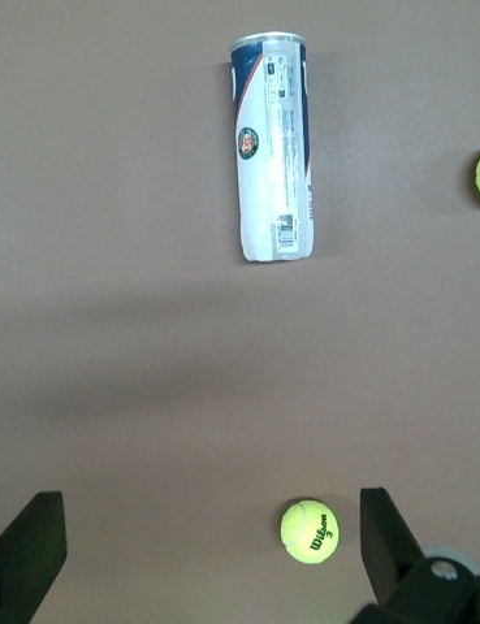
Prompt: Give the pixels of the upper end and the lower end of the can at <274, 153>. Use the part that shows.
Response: <267, 32> and <280, 260>

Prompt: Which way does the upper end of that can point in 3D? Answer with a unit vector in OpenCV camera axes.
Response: (-0.07, -0.98, -0.19)

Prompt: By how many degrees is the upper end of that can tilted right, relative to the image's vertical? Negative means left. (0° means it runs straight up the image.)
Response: -3

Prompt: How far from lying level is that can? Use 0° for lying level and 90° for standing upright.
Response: 1 deg

